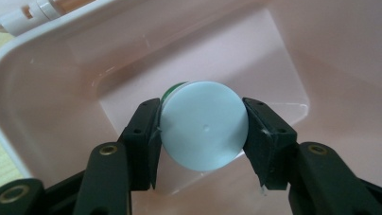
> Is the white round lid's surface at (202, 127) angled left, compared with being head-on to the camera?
no
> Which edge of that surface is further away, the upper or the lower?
lower
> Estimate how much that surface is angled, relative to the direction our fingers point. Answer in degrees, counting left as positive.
-4
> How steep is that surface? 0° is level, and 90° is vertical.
3 deg
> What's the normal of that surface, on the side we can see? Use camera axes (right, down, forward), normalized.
[0.12, 0.09, -0.99]
